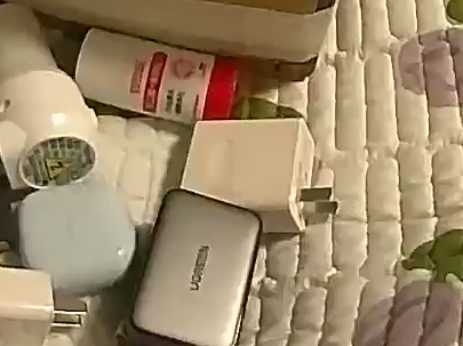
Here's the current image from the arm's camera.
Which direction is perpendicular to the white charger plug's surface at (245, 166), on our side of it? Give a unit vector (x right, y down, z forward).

(-0.28, -0.49, -0.82)

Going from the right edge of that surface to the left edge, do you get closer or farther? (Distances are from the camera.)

farther

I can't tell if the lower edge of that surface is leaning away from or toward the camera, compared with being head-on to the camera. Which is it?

toward

